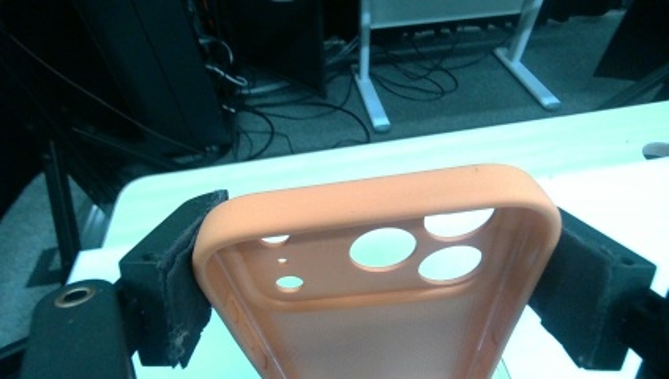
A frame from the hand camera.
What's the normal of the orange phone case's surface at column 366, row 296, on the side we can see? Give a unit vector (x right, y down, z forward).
[0.01, 0.63, -0.78]
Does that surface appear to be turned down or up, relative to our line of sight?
down
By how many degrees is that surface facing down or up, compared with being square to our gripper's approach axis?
down by 22°
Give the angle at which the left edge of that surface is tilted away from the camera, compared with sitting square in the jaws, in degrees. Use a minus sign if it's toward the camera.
-1
